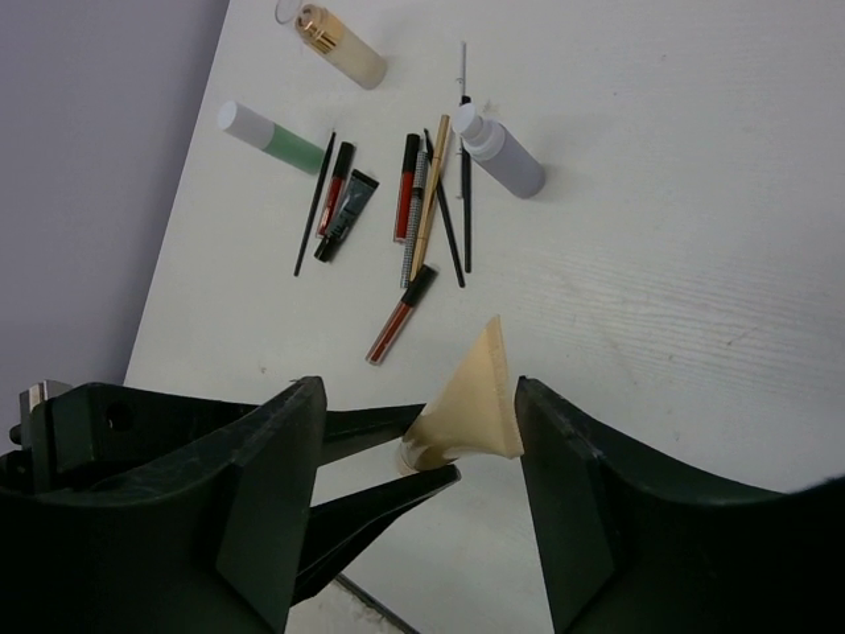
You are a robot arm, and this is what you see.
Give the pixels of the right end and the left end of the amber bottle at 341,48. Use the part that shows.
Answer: 382,79 and 297,15
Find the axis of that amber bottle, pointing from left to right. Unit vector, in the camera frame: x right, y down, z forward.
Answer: x=0.61, y=0.15, z=0.78
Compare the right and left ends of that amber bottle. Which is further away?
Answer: the right end
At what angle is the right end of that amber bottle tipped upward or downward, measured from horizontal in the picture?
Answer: downward by 37°
